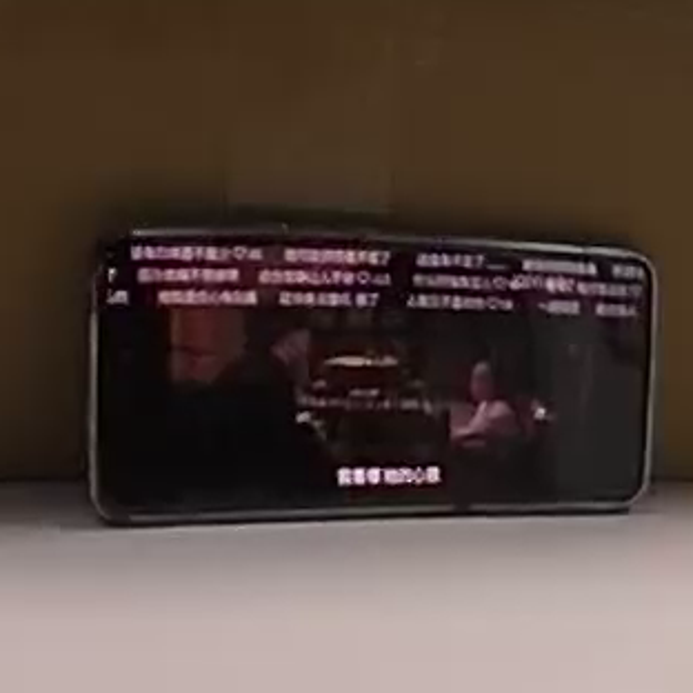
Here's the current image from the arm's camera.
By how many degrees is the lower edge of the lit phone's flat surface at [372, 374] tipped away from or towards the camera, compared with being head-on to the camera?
2 degrees away
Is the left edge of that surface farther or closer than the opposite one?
closer
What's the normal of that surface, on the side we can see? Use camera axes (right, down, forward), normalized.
x=0.35, y=0.01, z=-0.94
